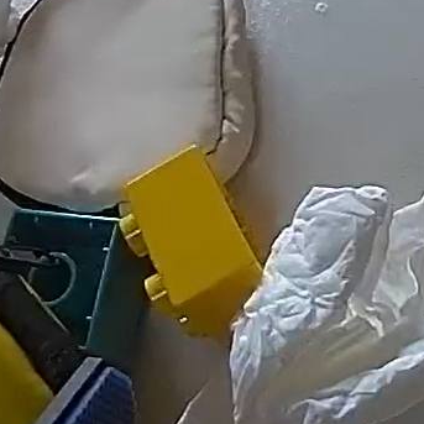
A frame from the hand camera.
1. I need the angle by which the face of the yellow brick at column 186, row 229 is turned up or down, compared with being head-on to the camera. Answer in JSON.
{"direction": "up", "degrees": 25}
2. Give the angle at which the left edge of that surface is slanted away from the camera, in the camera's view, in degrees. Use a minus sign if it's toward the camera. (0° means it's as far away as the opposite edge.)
23
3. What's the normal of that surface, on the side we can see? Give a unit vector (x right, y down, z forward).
[-0.32, -0.41, -0.85]
